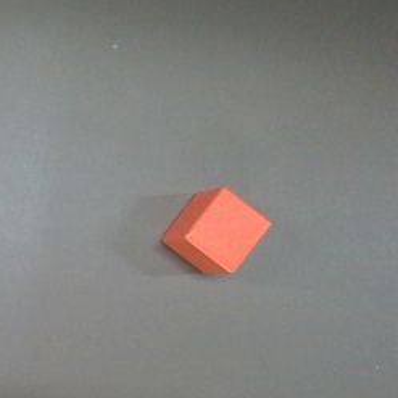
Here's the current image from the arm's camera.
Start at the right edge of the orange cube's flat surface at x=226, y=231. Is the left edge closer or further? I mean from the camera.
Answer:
closer
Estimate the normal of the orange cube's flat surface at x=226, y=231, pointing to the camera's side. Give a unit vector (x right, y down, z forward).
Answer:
x=0.44, y=-0.03, z=-0.90
